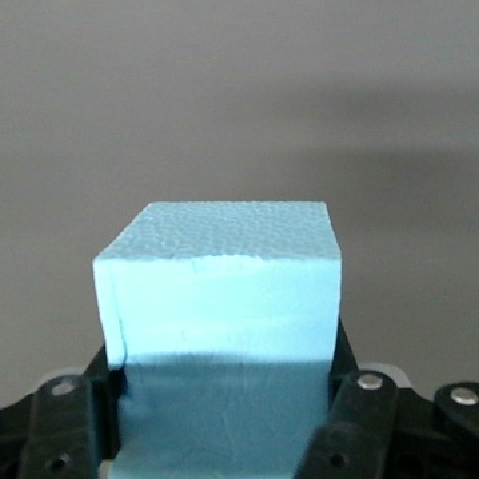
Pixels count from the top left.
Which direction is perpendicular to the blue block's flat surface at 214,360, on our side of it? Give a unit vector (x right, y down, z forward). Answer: [-0.06, 0.32, -0.95]
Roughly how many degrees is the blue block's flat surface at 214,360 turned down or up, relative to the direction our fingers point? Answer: 5 degrees down
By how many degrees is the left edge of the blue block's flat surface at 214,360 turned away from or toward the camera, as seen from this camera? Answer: 7 degrees away
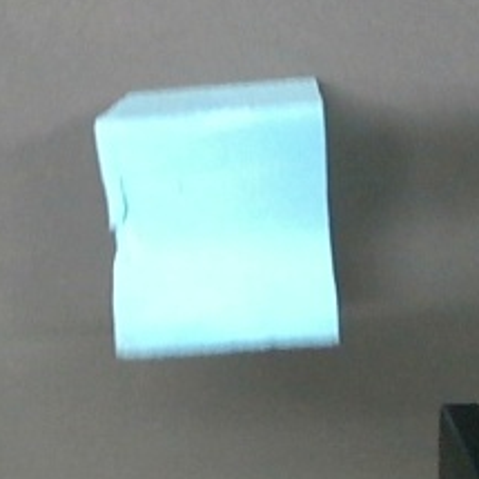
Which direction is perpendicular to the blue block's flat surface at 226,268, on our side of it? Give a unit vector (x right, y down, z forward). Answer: [-0.13, -0.02, -0.99]
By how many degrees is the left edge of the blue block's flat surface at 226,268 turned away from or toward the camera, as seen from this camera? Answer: 8 degrees away
